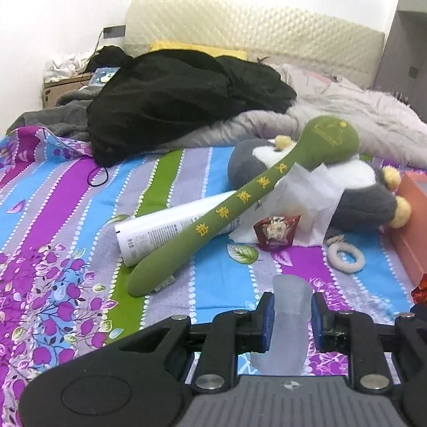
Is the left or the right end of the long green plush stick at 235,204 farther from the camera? The right end
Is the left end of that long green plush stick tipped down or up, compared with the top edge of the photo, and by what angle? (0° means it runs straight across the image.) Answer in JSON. {"direction": "down", "degrees": 38}
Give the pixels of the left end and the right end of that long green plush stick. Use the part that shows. 129,294 and 349,122
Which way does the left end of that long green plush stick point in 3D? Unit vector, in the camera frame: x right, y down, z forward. x=-0.76, y=0.59, z=-0.26
